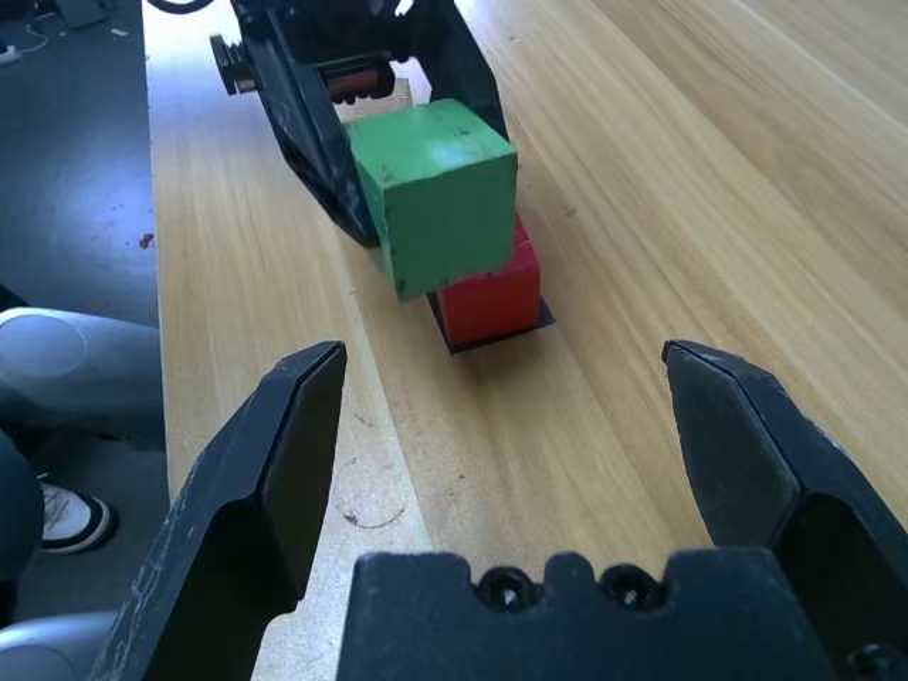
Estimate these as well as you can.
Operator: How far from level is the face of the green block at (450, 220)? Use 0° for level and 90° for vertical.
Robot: 80 degrees
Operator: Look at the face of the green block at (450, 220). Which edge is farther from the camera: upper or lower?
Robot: The lower edge
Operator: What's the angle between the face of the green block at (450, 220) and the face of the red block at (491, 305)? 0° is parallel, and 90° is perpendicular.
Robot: 12 degrees
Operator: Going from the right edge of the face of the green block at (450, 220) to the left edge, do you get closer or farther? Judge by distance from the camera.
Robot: Closer
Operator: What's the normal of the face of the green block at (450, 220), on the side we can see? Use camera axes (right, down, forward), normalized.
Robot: [0.38, 0.64, -0.66]
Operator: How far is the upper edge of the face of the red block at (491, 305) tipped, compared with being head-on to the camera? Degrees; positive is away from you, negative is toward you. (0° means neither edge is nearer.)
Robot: -49
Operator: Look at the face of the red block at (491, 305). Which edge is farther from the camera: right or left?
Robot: The right edge
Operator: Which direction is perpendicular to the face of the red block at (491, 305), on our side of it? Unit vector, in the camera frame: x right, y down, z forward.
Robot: [0.21, 0.76, -0.61]
